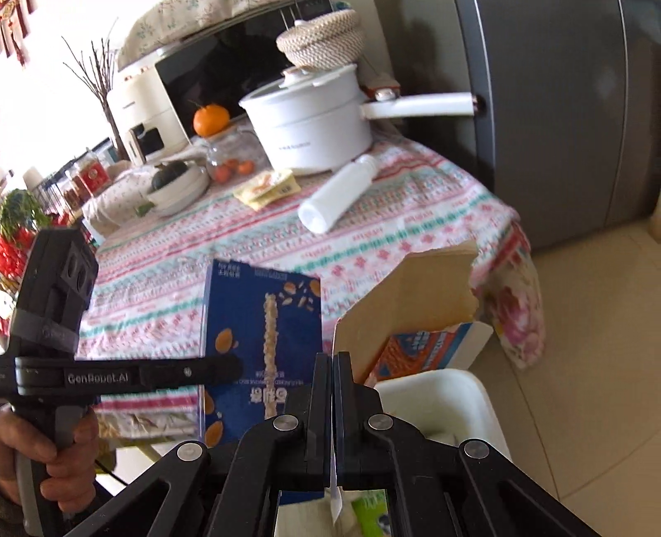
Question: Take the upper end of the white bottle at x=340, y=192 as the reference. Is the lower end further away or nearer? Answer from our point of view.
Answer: Nearer.

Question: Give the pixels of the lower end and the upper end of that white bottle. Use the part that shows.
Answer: x=306, y=228 and x=375, y=158

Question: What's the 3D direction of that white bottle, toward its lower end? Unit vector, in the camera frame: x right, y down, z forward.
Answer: x=-0.55, y=0.68, z=-0.49

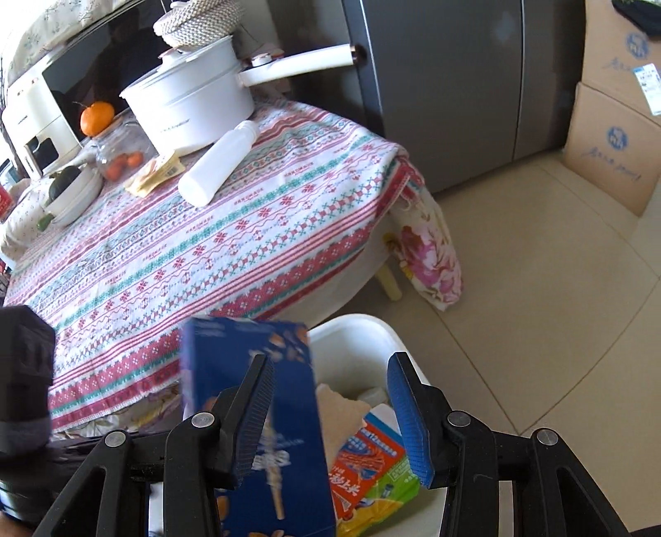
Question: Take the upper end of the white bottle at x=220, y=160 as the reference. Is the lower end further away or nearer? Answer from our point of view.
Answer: Nearer.

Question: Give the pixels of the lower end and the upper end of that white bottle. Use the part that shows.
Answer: x=186, y=200 and x=256, y=122

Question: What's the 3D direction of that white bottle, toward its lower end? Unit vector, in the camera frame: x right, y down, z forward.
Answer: x=-0.29, y=0.78, z=-0.56

